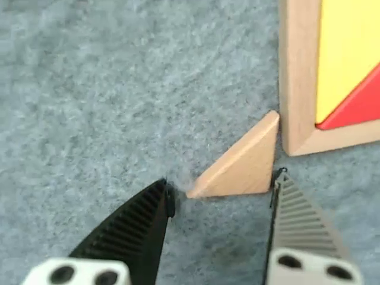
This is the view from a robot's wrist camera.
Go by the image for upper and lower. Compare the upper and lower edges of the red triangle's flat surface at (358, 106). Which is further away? the lower edge
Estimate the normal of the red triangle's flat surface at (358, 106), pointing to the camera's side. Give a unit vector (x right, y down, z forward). x=0.04, y=0.48, z=-0.87
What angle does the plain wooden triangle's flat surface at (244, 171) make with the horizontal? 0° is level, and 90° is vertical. 3 degrees
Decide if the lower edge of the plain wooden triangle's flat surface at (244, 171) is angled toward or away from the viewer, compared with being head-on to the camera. away from the viewer
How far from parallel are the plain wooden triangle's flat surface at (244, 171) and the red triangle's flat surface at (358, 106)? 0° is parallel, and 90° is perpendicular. 1 degree
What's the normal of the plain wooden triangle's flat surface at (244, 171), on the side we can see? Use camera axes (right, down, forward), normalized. x=0.02, y=0.48, z=-0.88
